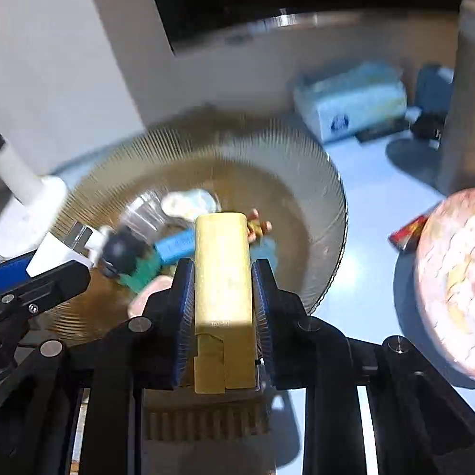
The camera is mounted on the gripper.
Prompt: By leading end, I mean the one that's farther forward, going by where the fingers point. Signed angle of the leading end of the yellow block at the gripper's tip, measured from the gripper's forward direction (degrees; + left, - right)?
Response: 5

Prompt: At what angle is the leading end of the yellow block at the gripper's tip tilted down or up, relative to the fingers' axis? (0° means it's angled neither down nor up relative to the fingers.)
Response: Up by 35°.

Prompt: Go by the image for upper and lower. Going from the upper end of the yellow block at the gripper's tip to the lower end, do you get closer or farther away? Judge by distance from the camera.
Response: Closer.

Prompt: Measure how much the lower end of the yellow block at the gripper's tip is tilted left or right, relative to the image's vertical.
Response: Right by 5°.

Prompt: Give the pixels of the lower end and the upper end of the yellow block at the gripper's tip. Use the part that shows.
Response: (231, 392) and (216, 213)

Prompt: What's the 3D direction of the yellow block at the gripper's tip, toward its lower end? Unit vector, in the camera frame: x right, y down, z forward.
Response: (0.11, 0.85, -0.52)

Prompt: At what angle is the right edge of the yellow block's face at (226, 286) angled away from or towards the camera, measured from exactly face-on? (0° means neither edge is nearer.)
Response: 0°.

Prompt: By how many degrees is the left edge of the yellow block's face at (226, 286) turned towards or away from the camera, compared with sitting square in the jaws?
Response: Away by 1°.

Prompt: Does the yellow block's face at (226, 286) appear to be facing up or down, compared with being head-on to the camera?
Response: Up.

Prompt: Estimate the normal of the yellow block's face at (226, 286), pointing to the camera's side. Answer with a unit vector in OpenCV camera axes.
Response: (0.03, -0.54, -0.84)

